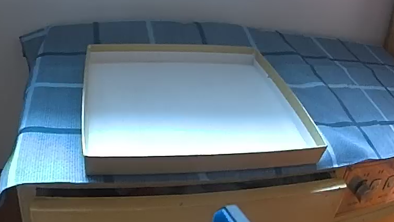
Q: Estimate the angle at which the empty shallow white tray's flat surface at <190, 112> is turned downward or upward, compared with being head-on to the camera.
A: up by 53°
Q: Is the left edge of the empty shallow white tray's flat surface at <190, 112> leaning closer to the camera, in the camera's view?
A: yes
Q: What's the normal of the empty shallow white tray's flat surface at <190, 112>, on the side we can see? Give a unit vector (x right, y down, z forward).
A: [0.17, -0.79, -0.59]
